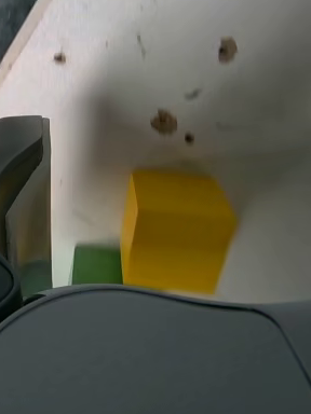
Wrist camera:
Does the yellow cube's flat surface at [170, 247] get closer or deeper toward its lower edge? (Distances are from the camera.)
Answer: Deeper.
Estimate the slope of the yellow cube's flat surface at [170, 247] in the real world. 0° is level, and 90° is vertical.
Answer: 4 degrees.
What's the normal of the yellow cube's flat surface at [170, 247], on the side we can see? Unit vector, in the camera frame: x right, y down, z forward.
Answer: x=0.09, y=0.46, z=-0.88
